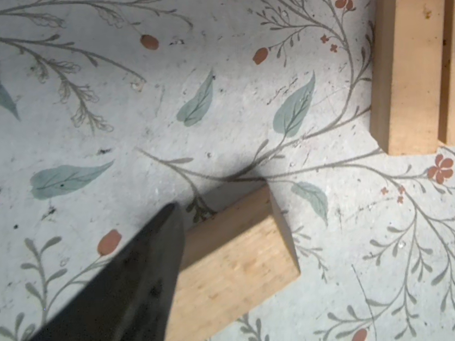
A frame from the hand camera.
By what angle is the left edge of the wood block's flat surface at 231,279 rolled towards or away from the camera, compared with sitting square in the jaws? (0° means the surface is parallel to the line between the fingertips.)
Towards by 14 deg
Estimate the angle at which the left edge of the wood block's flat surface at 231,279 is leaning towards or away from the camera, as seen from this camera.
Towards by 2 deg
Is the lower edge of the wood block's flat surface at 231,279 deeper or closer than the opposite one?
Deeper
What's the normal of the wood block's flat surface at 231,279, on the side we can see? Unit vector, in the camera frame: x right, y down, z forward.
x=0.00, y=0.39, z=-0.92
